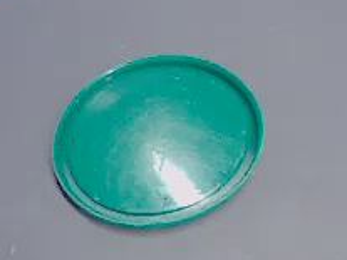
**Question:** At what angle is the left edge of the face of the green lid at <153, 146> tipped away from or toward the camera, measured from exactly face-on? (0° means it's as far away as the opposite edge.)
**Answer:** 5 degrees away from the camera

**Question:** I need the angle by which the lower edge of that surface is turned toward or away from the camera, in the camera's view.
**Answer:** 29 degrees toward the camera

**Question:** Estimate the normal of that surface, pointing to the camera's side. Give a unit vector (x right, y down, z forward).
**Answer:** (-0.03, -0.51, -0.86)

